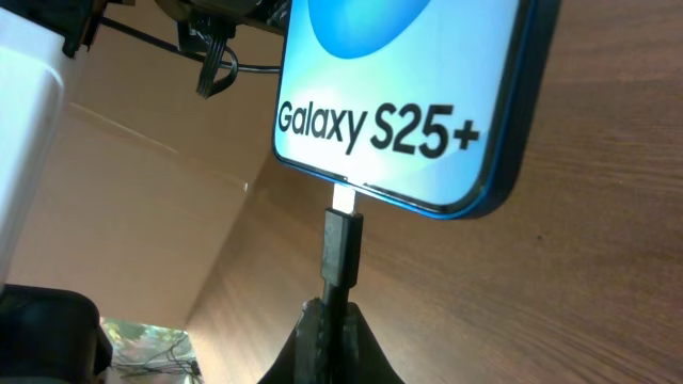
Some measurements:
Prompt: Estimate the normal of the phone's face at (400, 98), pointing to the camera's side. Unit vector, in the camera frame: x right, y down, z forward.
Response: (-0.75, -0.03, -0.66)

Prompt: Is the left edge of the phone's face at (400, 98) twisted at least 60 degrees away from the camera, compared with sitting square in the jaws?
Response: No.

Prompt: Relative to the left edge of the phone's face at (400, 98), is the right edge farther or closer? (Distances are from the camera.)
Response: Closer.

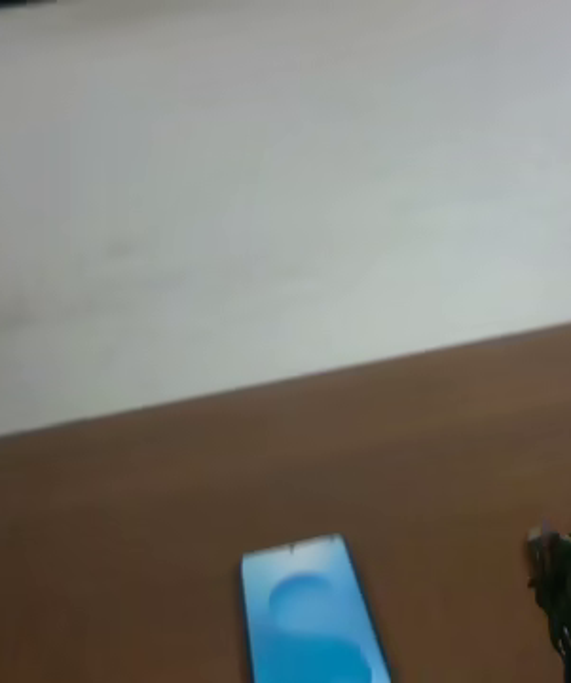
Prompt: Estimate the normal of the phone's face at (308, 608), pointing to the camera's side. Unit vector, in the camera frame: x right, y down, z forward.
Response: (-0.15, -0.89, -0.42)

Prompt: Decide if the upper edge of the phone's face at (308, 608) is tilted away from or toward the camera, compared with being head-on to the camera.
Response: Away.

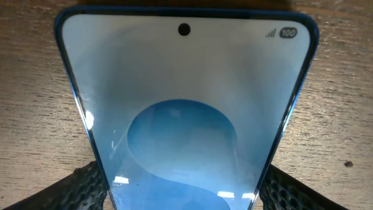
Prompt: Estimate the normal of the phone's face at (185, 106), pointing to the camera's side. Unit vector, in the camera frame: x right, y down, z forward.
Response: (-0.03, 0.51, -0.86)

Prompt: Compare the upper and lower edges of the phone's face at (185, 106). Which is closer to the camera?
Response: Upper.

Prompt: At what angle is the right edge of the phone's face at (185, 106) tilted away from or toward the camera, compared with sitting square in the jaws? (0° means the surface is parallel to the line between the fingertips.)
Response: Toward by 1 degree.

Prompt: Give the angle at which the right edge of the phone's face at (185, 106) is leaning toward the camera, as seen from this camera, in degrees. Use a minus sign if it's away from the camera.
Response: 2

